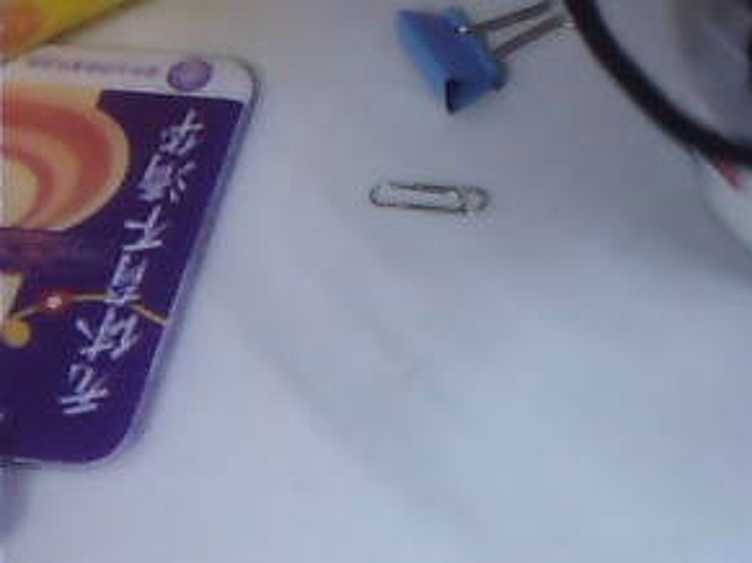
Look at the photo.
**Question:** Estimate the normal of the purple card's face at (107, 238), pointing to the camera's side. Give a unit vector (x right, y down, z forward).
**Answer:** x=-0.23, y=-0.53, z=-0.82

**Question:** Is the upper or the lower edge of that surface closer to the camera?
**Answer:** the lower edge

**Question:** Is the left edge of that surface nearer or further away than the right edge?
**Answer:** further away

